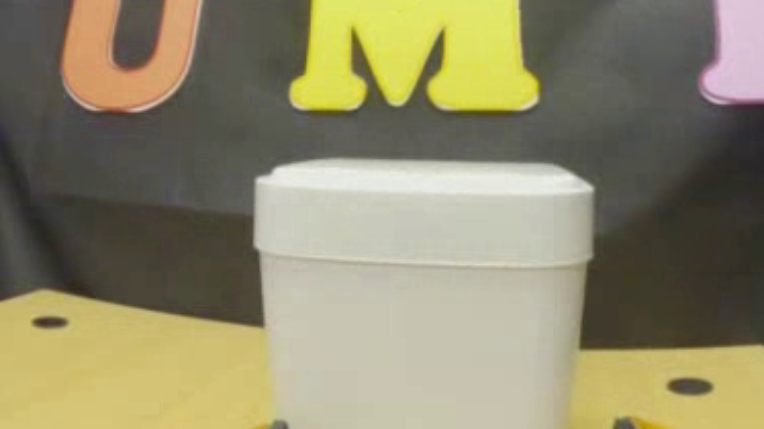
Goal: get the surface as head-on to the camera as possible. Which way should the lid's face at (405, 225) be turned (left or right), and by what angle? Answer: turn it right by 8°
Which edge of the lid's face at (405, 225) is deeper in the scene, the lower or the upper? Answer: the lower edge
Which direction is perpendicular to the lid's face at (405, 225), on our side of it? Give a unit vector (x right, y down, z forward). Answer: x=-0.18, y=0.16, z=-0.97
